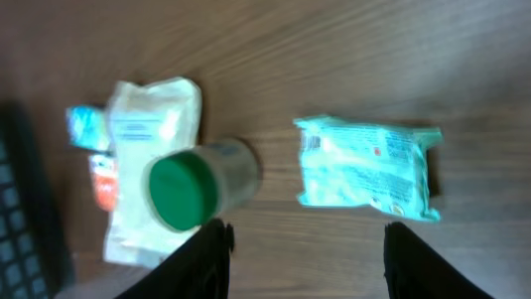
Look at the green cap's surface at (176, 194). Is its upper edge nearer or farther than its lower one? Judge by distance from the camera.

nearer

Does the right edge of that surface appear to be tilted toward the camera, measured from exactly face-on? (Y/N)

Y

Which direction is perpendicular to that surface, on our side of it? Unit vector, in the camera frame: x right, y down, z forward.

x=-0.56, y=0.22, z=-0.80

